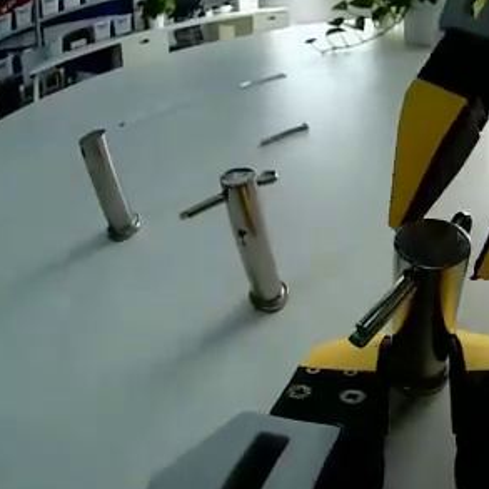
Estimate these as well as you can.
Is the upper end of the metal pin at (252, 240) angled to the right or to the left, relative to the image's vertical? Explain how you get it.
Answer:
Ends: upper (236, 168); lower (274, 311)
Result: left
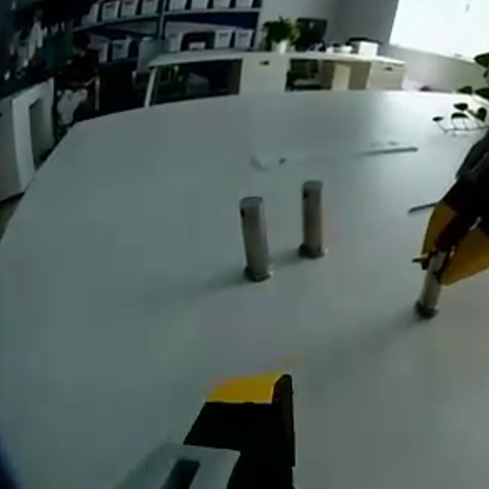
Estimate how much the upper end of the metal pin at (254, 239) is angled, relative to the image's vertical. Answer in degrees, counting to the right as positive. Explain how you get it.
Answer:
Ends: upper (251, 197); lower (260, 281)
Result: -6
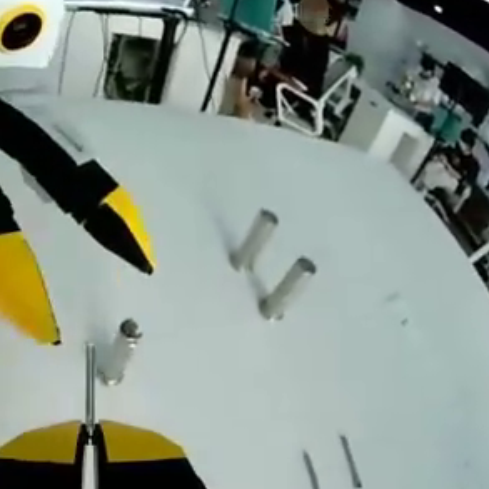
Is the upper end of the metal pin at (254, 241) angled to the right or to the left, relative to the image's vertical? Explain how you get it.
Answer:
Ends: upper (272, 212); lower (236, 269)
Result: right
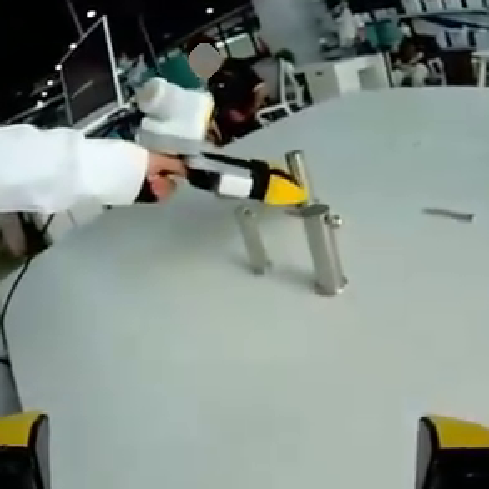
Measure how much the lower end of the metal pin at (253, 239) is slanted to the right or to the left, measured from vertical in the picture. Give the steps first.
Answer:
Ends: lower (263, 274); upper (242, 205)
Result: right by 17°
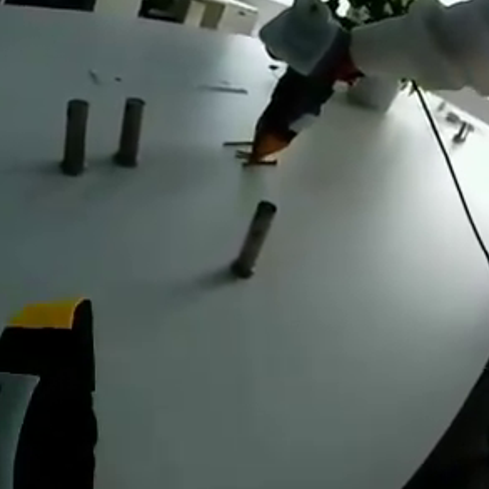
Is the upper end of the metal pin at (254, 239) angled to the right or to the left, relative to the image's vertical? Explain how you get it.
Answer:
Ends: upper (270, 202); lower (239, 276)
Result: right
